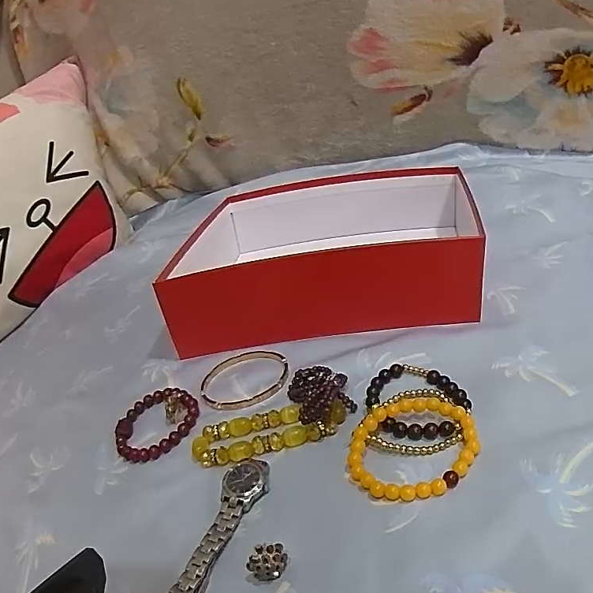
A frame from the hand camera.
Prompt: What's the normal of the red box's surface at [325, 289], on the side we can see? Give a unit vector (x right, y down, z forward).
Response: (-0.13, 0.50, -0.86)

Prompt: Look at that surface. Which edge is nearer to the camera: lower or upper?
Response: Upper.

